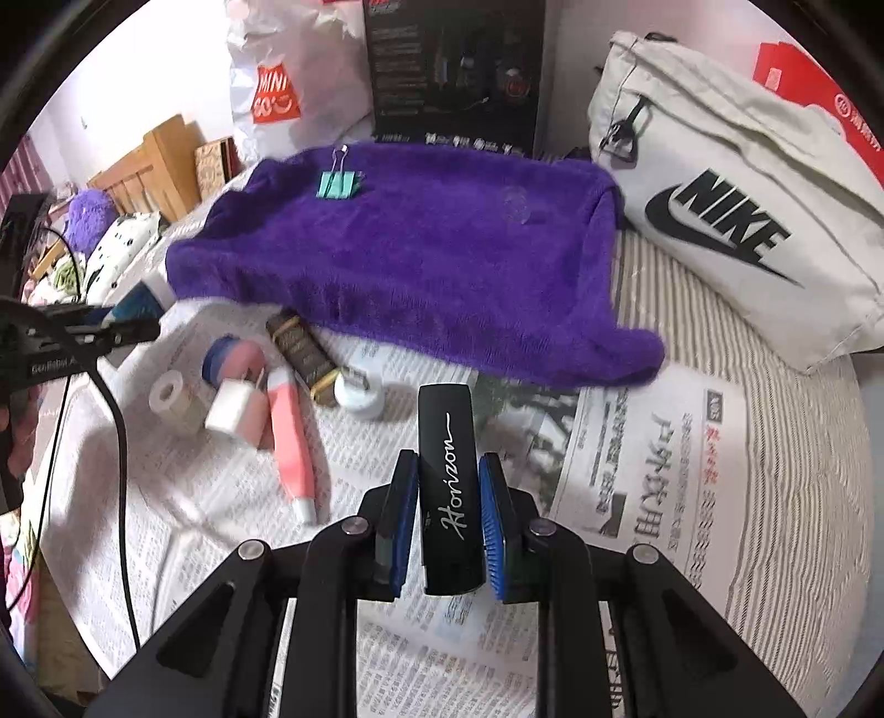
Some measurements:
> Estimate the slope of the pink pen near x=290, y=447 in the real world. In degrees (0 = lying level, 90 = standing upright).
2 degrees
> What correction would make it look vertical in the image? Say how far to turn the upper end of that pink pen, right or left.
Turn it 11 degrees right
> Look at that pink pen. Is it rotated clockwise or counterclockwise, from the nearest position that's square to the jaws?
Counterclockwise
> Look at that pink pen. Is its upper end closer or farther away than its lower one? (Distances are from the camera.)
Farther away
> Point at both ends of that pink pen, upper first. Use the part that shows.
x=278, y=368 and x=309, y=524
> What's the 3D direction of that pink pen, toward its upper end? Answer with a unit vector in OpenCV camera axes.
[-0.38, -0.76, 0.53]
